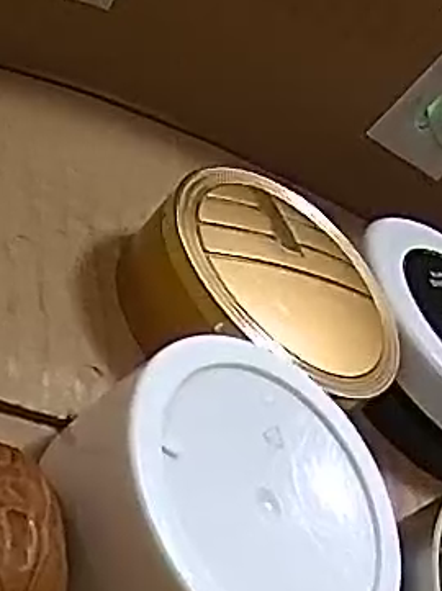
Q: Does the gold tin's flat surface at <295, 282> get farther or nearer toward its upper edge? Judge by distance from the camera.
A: Farther
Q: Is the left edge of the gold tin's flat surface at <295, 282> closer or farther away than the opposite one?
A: Closer
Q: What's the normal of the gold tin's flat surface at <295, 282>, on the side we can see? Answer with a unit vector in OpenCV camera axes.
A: (0.55, -0.54, -0.63)
